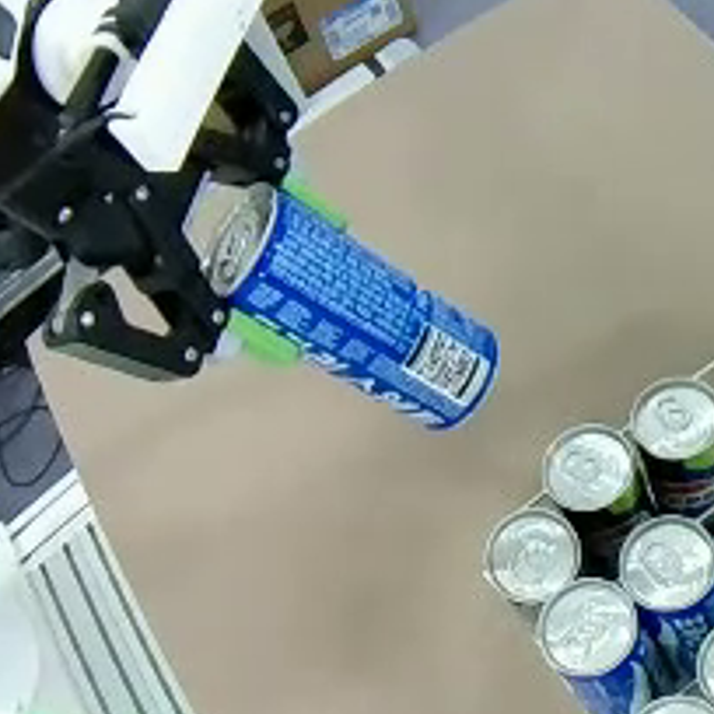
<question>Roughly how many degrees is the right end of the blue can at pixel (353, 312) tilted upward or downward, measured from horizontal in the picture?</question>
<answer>32° downward</answer>
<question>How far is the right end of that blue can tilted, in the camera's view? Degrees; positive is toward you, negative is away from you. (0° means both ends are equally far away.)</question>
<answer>-33</answer>
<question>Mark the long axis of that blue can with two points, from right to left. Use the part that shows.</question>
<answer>(485, 393) and (222, 230)</answer>
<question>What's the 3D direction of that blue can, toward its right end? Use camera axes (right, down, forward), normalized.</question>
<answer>(0.72, 0.42, 0.55)</answer>
